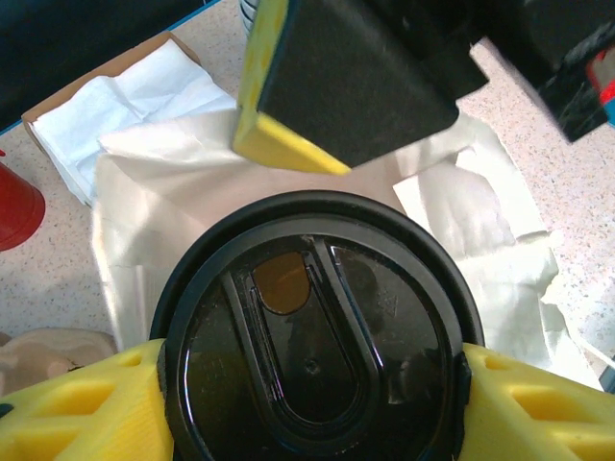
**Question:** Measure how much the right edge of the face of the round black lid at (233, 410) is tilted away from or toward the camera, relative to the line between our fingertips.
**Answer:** Away by 2 deg.

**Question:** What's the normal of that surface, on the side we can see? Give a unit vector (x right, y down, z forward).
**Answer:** [0.01, -0.16, -0.99]

